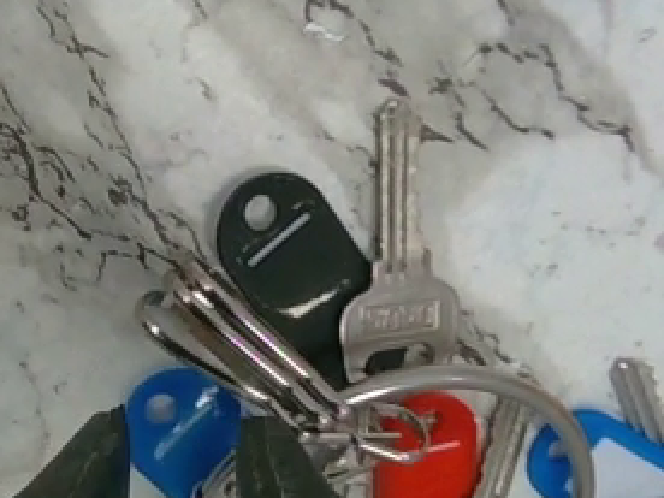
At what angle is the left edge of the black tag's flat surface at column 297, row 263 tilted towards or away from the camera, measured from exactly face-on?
13° towards
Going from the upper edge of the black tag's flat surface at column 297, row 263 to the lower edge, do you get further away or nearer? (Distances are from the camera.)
Further away
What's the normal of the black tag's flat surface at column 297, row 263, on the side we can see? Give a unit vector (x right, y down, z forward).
[0.25, 0.23, -0.94]
